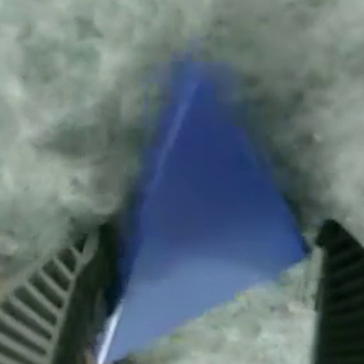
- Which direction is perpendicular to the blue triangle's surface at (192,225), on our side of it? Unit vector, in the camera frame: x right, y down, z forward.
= x=0.18, y=0.56, z=-0.81
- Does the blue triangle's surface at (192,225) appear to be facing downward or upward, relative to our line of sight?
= Down.
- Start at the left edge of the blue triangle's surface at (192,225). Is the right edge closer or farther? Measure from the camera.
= Farther.
